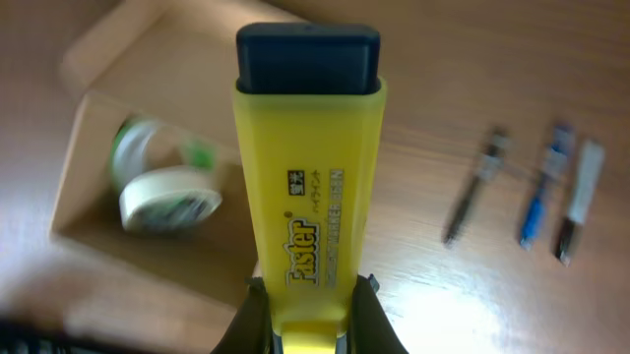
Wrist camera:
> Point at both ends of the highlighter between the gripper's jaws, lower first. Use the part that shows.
x=314, y=353 and x=307, y=23
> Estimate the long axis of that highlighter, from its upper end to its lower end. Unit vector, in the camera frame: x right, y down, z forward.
x=0.01, y=0.84, z=0.54
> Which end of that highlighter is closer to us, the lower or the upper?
upper
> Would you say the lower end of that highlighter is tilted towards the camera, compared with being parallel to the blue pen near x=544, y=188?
no
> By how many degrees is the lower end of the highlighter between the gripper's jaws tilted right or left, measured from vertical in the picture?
right by 1°
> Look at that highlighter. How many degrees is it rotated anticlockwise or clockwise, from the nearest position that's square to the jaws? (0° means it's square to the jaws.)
anticlockwise by 1°
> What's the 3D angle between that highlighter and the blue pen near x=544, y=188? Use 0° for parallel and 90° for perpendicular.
31°
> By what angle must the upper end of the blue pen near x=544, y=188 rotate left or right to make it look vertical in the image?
turn it left by 21°
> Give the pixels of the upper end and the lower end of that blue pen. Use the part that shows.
x=567, y=126 and x=522, y=247
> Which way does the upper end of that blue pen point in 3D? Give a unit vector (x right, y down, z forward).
x=0.28, y=-0.95, z=-0.11
